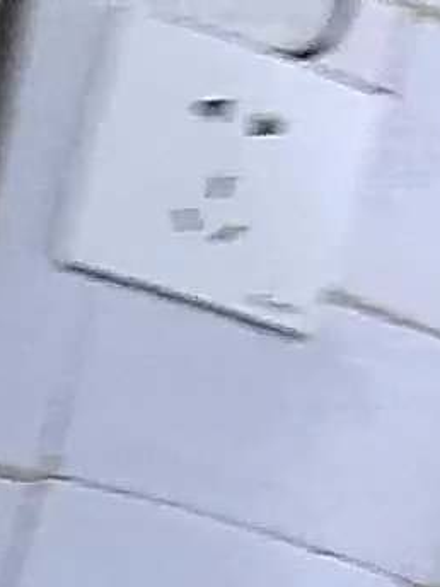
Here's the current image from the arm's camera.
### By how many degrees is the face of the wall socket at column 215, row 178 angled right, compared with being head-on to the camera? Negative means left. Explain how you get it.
Normal (right, down, forward): x=0.19, y=0.22, z=-0.96
Result: 11

